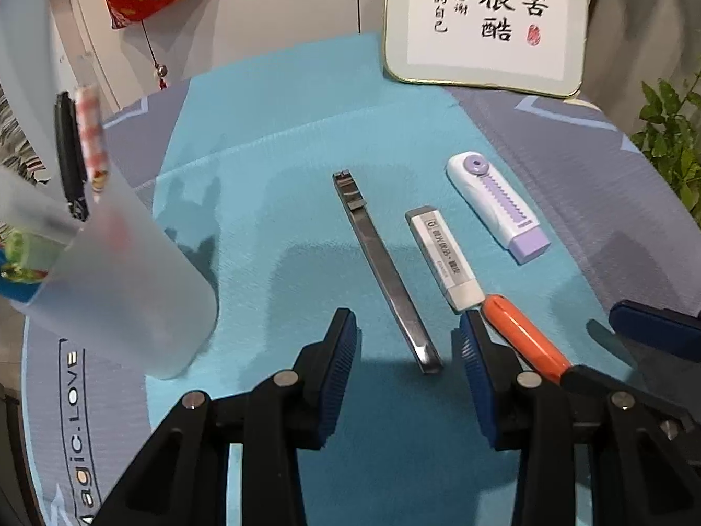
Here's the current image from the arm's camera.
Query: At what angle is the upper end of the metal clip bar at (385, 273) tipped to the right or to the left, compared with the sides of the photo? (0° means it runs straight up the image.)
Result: To the left by 26°.
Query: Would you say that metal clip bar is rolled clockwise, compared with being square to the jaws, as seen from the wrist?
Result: No.
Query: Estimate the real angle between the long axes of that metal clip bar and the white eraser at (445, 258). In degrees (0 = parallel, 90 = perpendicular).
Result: 3°.
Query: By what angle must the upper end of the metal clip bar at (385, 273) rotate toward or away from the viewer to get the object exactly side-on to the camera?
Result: Turn it toward the viewer by 29°.
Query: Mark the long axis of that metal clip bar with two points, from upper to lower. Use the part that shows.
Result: (338, 171) and (435, 373)
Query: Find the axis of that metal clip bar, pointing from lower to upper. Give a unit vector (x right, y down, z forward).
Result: x=-0.33, y=-0.81, z=0.49
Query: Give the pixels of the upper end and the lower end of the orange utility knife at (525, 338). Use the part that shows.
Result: (486, 297) and (564, 378)
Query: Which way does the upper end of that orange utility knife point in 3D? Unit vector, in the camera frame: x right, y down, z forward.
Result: x=-0.53, y=-0.69, z=0.49
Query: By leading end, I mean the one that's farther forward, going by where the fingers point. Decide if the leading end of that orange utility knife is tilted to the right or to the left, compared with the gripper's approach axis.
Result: To the left.
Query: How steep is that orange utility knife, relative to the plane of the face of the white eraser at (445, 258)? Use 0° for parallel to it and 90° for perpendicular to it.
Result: 2°.
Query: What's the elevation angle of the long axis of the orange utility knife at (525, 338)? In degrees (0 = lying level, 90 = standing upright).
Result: 2°.
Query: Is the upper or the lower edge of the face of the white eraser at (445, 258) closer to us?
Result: The lower edge.
